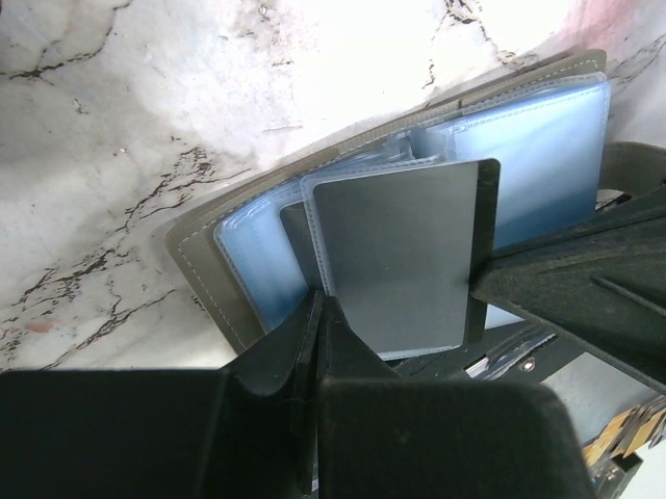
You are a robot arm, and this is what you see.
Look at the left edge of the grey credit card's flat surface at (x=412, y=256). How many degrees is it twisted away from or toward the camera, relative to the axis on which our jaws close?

toward by 2°

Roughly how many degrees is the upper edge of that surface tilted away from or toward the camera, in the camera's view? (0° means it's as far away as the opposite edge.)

toward by 35°

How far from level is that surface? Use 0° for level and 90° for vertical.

23°

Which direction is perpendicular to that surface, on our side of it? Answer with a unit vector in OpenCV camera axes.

(0.03, 0.55, -0.83)

